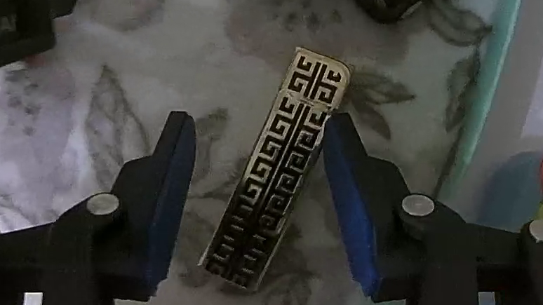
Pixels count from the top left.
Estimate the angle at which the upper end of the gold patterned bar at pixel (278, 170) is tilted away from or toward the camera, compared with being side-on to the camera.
Toward by 10°
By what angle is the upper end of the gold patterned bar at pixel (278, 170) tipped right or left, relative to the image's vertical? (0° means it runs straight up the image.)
Right by 24°
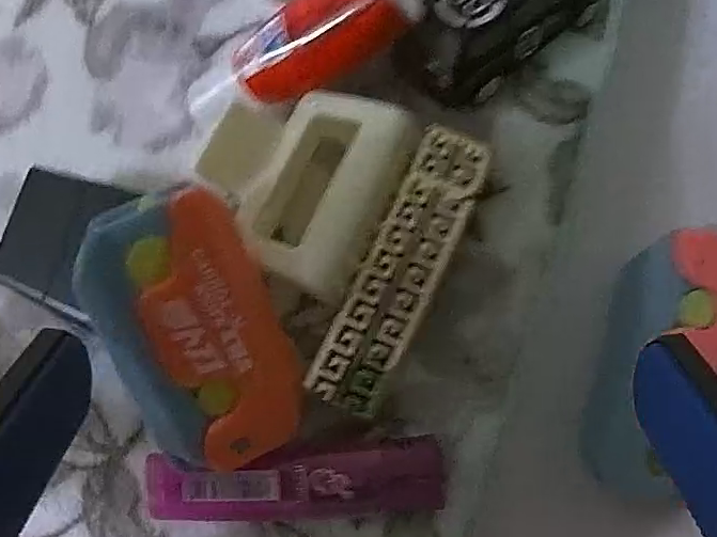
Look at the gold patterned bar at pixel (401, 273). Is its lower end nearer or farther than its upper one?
Nearer
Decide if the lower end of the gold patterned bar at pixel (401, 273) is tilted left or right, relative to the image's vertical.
Left
